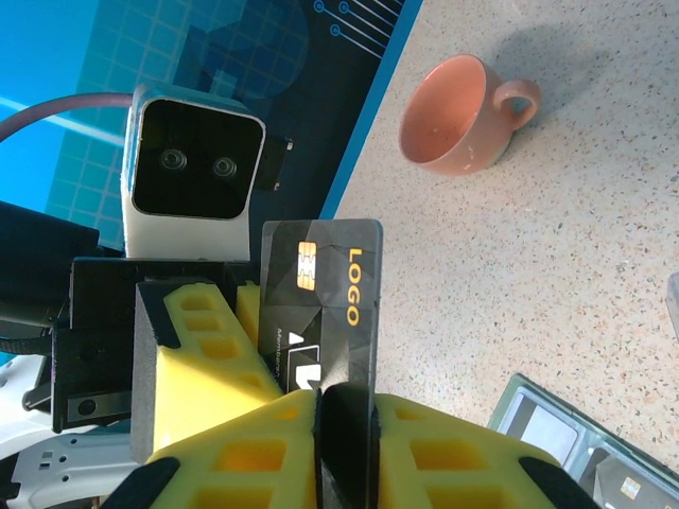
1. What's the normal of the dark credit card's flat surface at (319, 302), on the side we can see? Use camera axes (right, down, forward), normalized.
x=-0.80, y=-0.04, z=-0.60
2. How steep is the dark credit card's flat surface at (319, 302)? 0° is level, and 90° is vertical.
14°.
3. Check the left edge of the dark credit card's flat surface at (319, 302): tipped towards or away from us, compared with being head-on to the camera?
Away.
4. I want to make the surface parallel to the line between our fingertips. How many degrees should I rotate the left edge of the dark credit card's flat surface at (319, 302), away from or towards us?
Turn it towards us by 52°.
